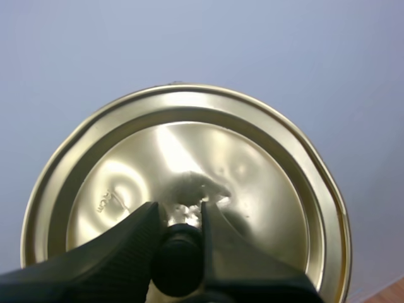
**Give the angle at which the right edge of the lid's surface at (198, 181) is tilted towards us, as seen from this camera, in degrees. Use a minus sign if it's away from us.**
2

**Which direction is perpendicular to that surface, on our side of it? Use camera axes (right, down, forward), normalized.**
(-0.03, 0.01, -1.00)

